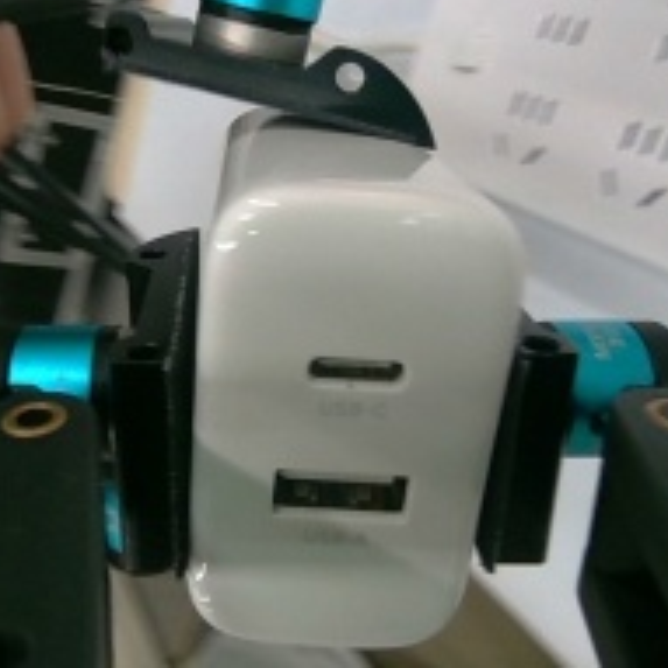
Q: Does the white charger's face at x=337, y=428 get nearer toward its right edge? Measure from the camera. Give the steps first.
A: Normal (right, down, forward): x=0.12, y=0.37, z=-0.92
Result: no
